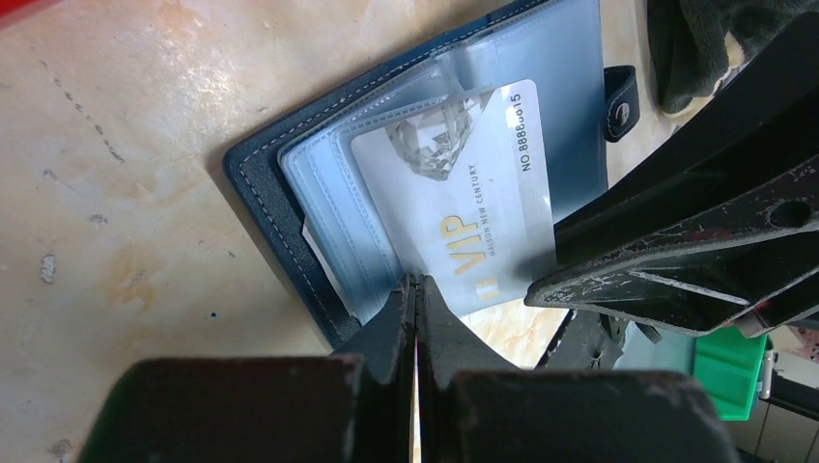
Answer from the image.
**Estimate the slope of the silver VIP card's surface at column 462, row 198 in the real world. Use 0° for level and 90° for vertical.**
42 deg

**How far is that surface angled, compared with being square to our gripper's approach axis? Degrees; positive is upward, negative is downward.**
16

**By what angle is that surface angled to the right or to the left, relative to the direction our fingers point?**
to the right by 6 deg

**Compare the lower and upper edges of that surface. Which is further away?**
the lower edge

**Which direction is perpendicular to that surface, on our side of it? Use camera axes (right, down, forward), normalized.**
x=0.09, y=0.55, z=-0.83

